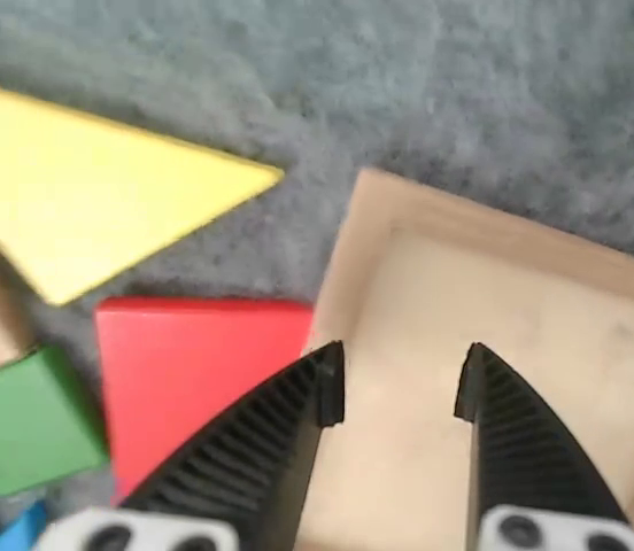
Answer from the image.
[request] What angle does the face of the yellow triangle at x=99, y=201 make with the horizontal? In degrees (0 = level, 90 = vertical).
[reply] 0°
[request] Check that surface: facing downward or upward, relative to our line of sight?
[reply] down
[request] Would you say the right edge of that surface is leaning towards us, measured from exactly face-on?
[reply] yes
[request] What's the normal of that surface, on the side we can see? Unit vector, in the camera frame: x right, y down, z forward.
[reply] x=-0.08, y=0.30, z=-0.95
